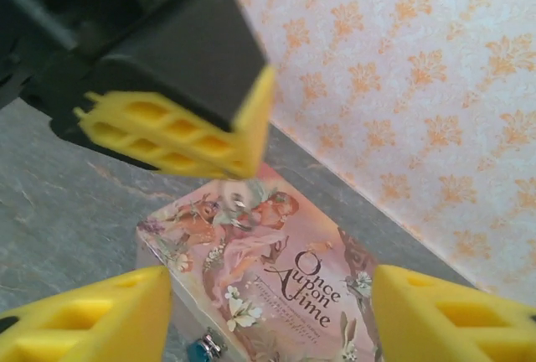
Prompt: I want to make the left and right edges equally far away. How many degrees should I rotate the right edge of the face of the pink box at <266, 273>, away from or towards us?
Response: Turn it 20° towards us

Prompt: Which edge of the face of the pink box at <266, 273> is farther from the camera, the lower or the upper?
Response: Upper

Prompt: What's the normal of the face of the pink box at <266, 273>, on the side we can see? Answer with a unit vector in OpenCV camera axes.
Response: x=0.31, y=-0.65, z=-0.69

